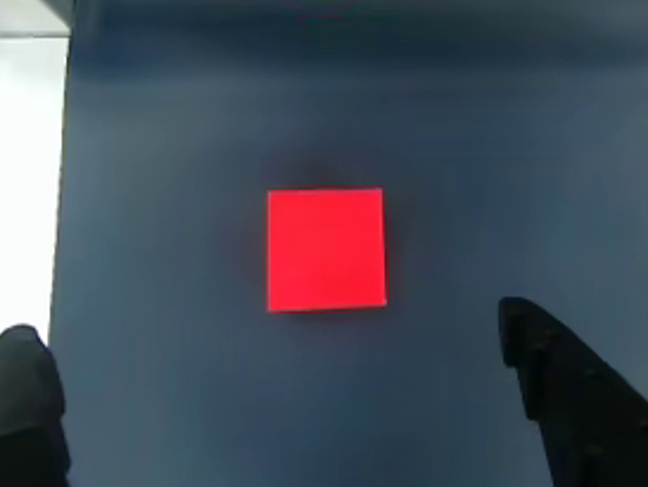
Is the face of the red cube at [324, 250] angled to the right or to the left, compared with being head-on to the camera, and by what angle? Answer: 0°
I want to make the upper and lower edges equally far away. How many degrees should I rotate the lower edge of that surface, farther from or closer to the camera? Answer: turn it farther from the camera by 1°
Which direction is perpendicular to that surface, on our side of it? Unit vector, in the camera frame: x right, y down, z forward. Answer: (0.01, -0.02, -1.00)
